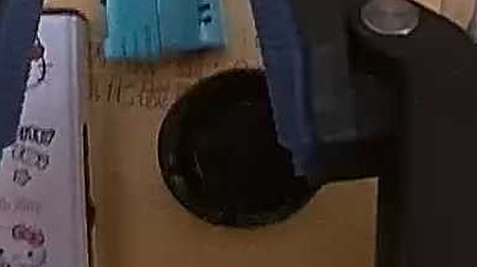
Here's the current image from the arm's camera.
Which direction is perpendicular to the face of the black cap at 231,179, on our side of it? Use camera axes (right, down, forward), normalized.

(-0.11, 0.00, -0.99)

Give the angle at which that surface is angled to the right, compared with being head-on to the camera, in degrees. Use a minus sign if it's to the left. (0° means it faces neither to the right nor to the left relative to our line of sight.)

-7

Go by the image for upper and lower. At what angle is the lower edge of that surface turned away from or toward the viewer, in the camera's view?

away by 3°

